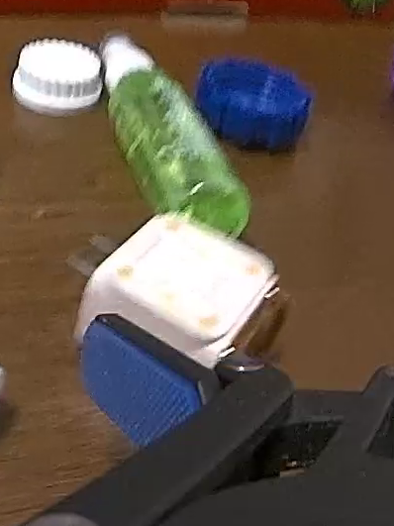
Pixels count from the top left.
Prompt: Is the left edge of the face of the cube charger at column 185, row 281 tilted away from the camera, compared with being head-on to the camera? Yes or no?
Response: no

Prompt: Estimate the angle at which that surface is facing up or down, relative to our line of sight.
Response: 48° up

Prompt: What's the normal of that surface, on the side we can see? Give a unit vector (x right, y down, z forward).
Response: x=0.23, y=-0.74, z=-0.63

